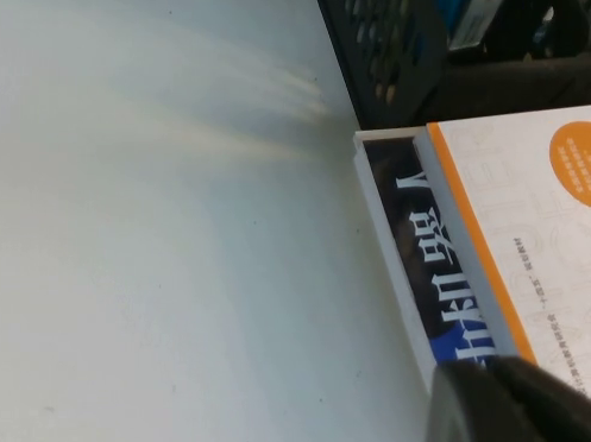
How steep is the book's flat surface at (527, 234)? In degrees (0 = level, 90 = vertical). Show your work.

Normal (right, down, forward): [0.25, -0.45, -0.86]
Up: [0.27, -0.46, -0.85]
Result: 1 degree.

